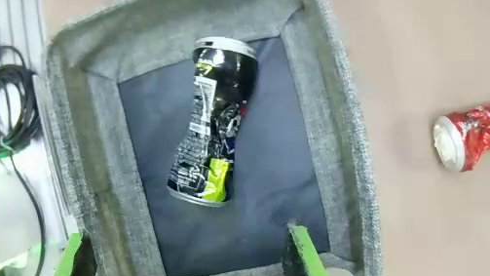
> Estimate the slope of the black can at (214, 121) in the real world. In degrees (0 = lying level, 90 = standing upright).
3°
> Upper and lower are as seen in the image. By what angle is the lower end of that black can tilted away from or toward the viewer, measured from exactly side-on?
4° away
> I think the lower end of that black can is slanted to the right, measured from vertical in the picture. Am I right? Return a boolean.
false
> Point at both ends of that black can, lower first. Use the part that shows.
(194, 202) and (233, 39)
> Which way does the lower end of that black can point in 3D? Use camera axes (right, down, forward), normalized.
[-0.25, 0.96, 0.10]
